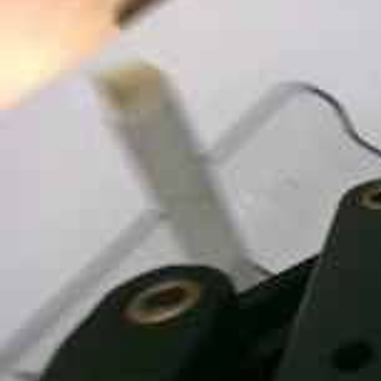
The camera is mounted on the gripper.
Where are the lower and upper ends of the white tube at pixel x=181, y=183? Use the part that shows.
x=241, y=289 and x=114, y=67
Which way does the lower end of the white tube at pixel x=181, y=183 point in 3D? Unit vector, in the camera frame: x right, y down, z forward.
x=0.40, y=0.82, z=0.41
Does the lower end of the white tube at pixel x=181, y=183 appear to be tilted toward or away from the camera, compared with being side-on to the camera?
away
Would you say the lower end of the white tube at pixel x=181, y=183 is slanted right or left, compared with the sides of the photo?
right
